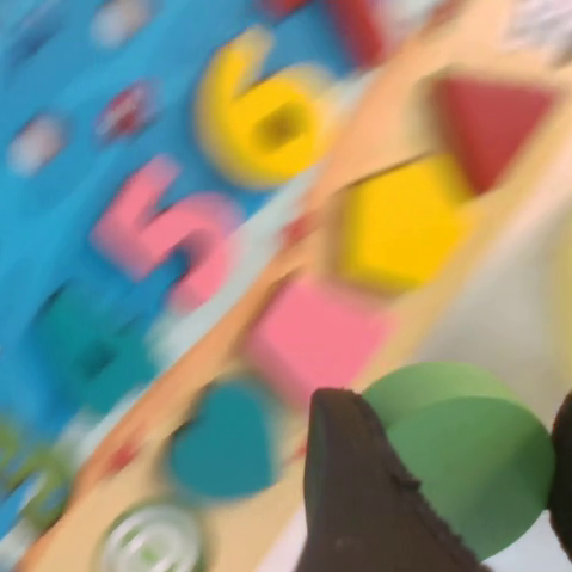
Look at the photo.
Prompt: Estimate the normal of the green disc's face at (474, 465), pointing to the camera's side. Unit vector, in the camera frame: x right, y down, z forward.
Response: x=0.15, y=0.36, z=-0.92

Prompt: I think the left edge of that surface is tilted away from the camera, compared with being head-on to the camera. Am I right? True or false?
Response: false

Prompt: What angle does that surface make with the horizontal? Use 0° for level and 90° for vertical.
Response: 15 degrees

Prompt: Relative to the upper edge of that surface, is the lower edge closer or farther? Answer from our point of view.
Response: farther

